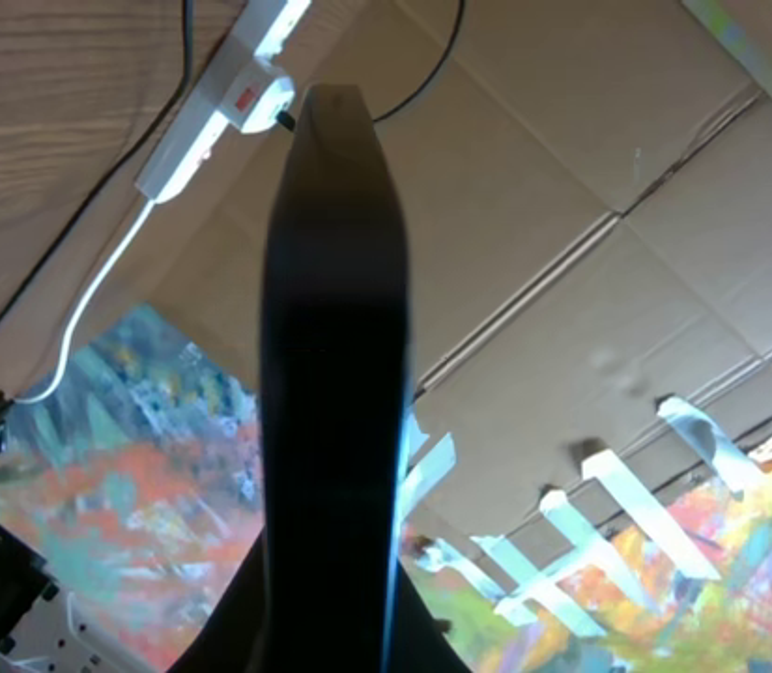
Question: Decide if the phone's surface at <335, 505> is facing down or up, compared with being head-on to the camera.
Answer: down

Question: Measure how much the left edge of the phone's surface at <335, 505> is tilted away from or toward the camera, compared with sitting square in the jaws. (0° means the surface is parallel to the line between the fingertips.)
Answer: 0°

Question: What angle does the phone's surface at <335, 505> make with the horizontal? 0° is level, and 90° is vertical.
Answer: 83°

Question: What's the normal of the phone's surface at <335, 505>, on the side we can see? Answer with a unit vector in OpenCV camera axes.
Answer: x=0.08, y=0.37, z=-0.93

